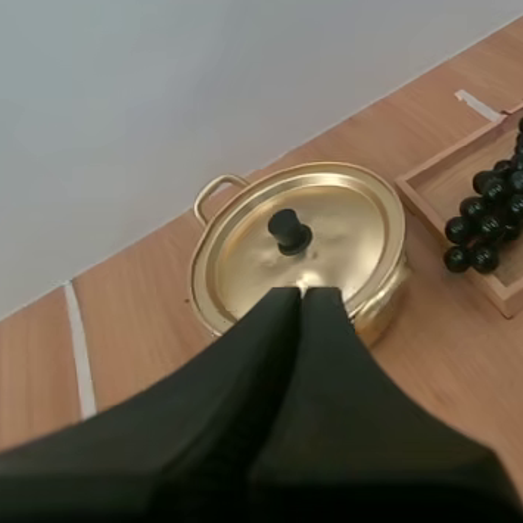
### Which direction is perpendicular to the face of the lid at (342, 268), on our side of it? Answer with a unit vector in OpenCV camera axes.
(-0.41, -0.60, -0.69)

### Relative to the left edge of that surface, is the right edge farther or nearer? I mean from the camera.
Nearer.

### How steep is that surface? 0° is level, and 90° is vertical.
1°.

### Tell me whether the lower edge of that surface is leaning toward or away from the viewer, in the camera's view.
Toward the viewer.

